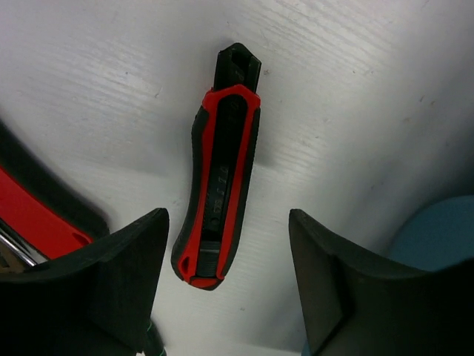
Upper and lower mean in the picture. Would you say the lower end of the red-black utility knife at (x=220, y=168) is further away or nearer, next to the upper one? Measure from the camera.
further away
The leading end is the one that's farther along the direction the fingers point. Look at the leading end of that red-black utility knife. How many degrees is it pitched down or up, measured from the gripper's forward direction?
up by 69°
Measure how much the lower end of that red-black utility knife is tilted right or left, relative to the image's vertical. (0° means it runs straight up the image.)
left by 9°
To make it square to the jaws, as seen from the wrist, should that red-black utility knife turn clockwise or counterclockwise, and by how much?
turn it counterclockwise by 11°
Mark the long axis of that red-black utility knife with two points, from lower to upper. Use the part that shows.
(x=202, y=289) and (x=240, y=43)
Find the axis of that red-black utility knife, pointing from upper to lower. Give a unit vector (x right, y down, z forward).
[-0.16, 0.86, 0.48]
